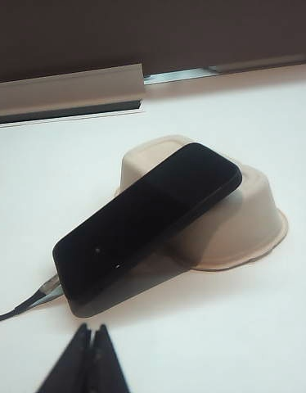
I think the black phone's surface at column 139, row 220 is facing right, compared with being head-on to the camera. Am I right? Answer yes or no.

No.

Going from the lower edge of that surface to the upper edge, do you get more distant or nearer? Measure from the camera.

More distant.

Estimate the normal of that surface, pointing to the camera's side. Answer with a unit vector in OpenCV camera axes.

[-0.42, -0.63, -0.65]

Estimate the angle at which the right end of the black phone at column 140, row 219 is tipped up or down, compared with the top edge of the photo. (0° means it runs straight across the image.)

38 deg up.

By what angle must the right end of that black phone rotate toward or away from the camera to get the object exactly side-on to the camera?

Turn it 1 deg toward the camera.

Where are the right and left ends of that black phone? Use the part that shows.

column 226, row 153 and column 54, row 287

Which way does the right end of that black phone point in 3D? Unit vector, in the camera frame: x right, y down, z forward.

[0.79, -0.61, 0.08]

